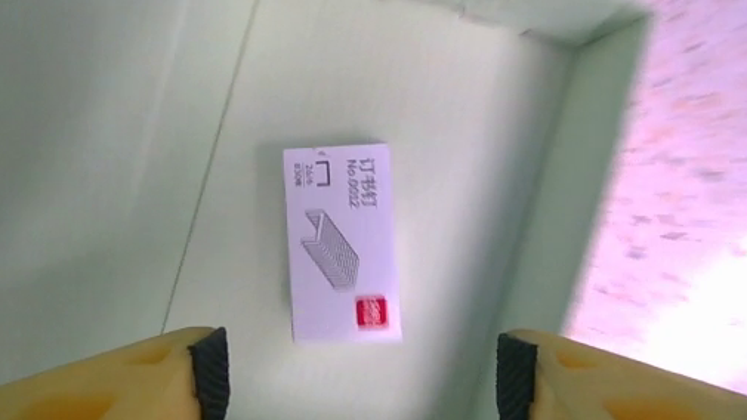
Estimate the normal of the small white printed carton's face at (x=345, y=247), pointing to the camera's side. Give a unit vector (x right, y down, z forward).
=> (-0.04, 0.06, -1.00)
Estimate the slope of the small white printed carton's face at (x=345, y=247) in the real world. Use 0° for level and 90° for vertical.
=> 1°
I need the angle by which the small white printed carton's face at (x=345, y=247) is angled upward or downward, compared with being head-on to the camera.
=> down by 7°
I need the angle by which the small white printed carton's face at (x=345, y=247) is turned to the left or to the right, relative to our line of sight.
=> left by 5°
